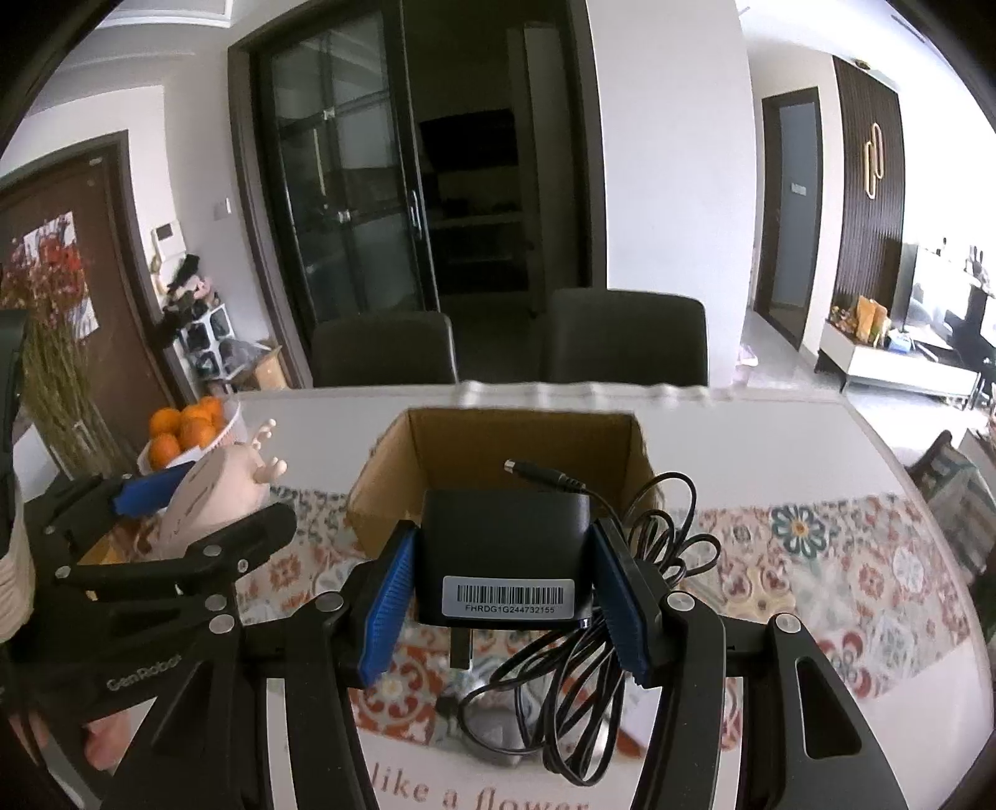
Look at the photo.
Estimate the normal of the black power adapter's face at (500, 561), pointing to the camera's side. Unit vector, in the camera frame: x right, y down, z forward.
(0.01, -0.43, -0.90)
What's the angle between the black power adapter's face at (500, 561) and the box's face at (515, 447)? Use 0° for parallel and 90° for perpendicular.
59 degrees
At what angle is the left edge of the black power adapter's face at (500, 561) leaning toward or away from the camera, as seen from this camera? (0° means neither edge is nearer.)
1 degree toward the camera
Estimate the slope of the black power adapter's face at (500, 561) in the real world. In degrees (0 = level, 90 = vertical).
32 degrees
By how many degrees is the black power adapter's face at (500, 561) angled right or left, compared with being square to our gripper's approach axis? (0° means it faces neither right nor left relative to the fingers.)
2 degrees right
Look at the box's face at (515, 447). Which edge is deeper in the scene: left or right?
the left edge
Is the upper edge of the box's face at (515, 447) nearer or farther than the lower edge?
nearer
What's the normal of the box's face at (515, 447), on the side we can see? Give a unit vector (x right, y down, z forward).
(-0.17, 0.53, -0.83)
